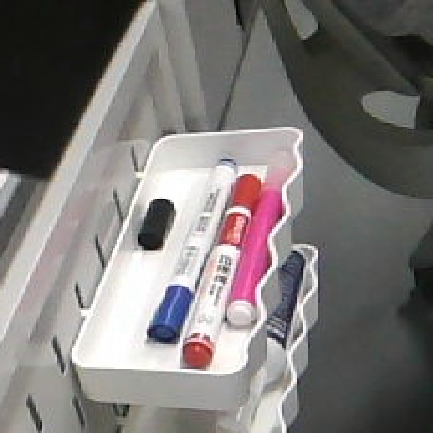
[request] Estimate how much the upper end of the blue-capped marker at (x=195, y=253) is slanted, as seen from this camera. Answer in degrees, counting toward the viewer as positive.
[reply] -48
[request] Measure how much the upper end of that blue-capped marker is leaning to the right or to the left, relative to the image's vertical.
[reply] 21 deg right
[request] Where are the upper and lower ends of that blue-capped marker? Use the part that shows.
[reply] (x=231, y=159) and (x=160, y=342)
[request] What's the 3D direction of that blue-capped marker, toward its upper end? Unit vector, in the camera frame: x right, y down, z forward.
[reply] (0.21, -0.61, 0.77)
